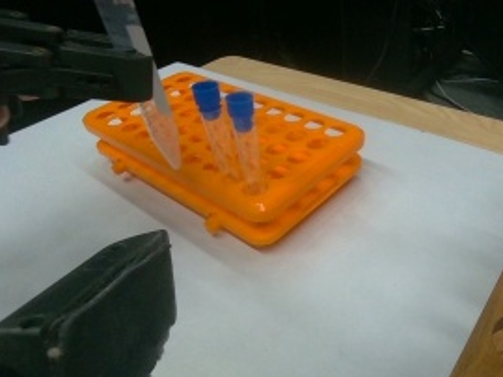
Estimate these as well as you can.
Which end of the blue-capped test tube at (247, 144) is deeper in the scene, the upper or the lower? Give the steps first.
Ends: upper (238, 92); lower (256, 193)
Axis, lower to upper (right, down, forward): [-0.14, -0.78, -0.61]
Result: lower
